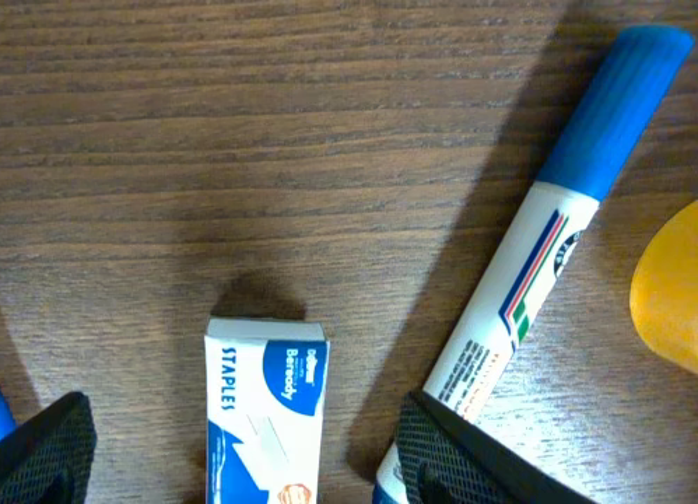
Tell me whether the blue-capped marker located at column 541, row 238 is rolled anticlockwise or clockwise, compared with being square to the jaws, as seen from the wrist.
Clockwise.
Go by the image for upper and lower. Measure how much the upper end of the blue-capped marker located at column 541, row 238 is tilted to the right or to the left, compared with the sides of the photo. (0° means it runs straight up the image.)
To the right by 31 deg.
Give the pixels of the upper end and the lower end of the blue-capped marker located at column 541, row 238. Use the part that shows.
column 667, row 27 and column 443, row 404
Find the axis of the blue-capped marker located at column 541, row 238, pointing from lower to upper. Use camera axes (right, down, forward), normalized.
[0.44, -0.89, -0.11]
